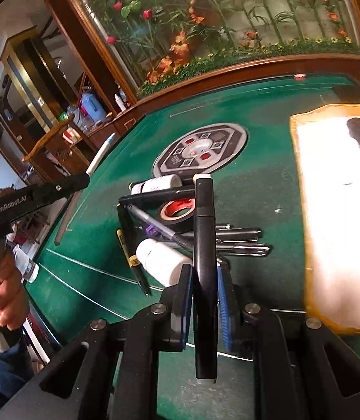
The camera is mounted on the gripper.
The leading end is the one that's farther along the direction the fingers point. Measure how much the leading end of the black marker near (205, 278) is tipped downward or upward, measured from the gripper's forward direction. 49 degrees up
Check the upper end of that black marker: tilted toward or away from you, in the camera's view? Away
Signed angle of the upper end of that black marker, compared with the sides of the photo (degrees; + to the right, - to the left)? -1
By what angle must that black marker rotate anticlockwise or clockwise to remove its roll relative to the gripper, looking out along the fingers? Turn it 1 degree clockwise
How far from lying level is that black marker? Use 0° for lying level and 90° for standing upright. 15 degrees
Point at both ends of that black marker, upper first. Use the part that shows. (204, 174) and (206, 380)
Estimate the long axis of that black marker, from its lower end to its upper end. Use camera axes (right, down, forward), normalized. (0.05, -0.88, 0.47)
